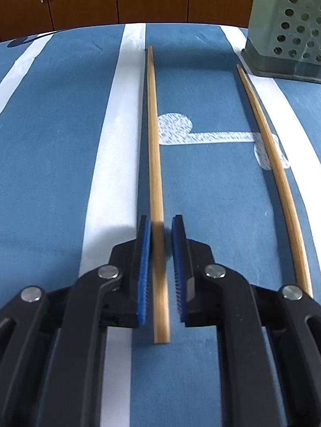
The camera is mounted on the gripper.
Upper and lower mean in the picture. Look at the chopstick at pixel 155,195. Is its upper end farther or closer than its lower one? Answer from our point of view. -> Farther
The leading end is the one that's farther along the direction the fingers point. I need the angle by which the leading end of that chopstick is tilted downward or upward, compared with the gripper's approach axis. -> Up by 36 degrees
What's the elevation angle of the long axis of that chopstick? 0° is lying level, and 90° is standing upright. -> 0 degrees
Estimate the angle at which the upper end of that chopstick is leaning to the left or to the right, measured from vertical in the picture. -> Left by 2 degrees
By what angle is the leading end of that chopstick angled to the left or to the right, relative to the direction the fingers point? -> Left by 3 degrees
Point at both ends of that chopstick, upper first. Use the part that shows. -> 150,46 and 162,343
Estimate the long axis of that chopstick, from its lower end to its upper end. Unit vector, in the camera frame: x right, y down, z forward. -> (-0.05, -0.89, 0.46)
